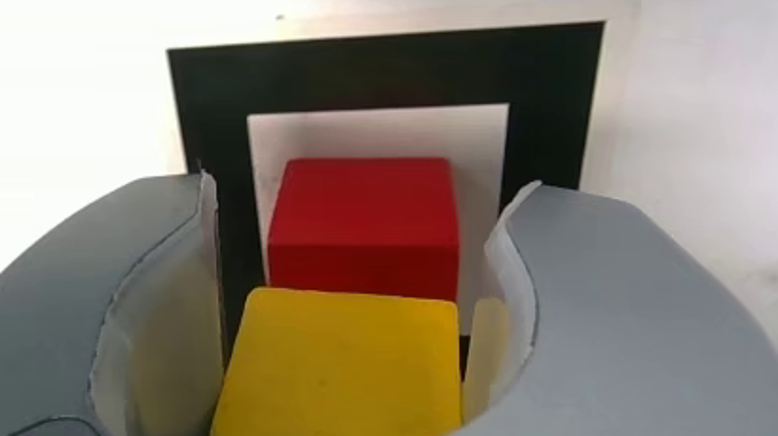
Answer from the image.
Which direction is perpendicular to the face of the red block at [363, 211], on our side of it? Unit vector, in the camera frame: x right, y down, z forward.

[0.01, -0.85, -0.53]

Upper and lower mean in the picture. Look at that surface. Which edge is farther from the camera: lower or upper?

upper

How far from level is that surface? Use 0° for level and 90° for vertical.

90°

